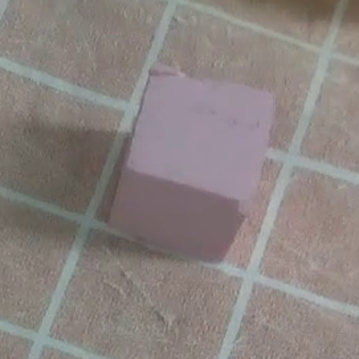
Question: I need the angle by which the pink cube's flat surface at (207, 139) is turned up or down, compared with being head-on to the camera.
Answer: Up by 35 degrees.

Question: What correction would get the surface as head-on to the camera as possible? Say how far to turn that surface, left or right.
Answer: Turn it left by 15 degrees.

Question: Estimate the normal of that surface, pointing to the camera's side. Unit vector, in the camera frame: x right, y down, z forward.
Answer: [0.19, -0.54, -0.82]

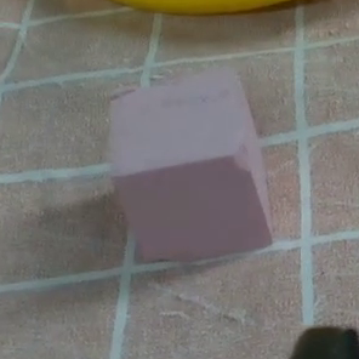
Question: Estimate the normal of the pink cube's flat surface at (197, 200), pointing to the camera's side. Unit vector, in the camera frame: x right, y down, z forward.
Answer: [-0.01, 0.70, -0.71]

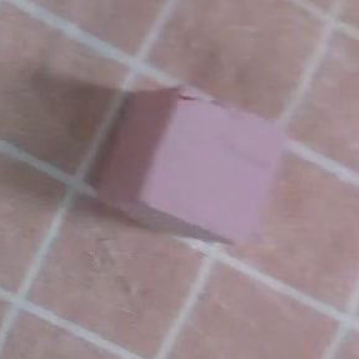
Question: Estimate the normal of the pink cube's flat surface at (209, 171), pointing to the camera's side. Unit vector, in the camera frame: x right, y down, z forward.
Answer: [0.42, 0.02, -0.91]

